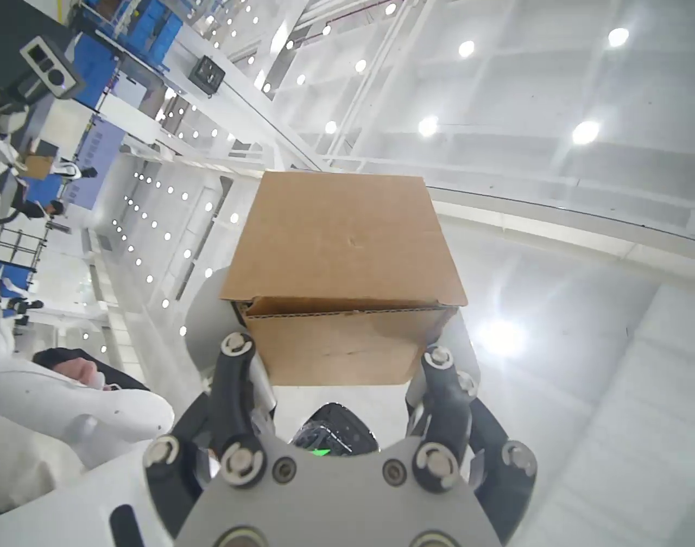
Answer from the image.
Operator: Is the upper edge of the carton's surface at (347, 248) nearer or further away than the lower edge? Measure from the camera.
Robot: Further away
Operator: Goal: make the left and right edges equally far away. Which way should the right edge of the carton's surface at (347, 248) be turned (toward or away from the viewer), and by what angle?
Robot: Turn it toward the viewer by 4 degrees
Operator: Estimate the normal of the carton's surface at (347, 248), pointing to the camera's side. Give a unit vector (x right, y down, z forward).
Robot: [0.05, -0.63, -0.78]
